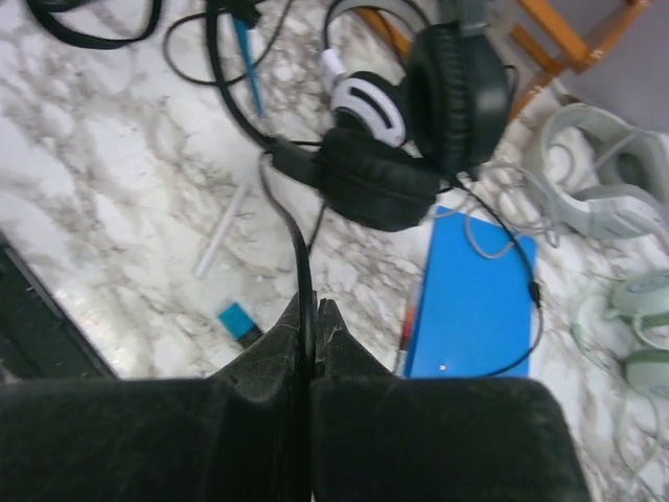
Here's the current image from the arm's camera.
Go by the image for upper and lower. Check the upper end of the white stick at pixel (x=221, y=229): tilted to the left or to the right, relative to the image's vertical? Right.
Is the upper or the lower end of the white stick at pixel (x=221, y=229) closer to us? Lower.
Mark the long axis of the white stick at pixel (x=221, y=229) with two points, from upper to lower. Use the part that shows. (x=245, y=181) and (x=197, y=277)
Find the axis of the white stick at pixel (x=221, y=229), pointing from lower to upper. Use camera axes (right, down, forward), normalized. x=0.38, y=-0.89, z=0.24
